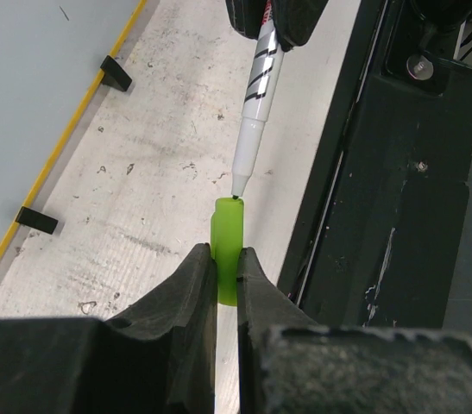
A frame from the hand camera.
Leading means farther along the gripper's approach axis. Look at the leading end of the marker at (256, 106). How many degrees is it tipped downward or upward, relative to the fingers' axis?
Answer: Up by 57 degrees
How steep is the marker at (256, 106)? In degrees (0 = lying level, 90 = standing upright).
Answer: 29 degrees
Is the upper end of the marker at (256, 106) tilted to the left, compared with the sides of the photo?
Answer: No
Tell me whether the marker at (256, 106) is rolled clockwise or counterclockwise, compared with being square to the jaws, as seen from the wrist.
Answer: CW
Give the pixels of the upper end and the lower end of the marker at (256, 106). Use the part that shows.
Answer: (278, 2) and (237, 197)
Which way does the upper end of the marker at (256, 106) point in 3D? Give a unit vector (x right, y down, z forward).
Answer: x=0.20, y=-0.94, z=-0.29
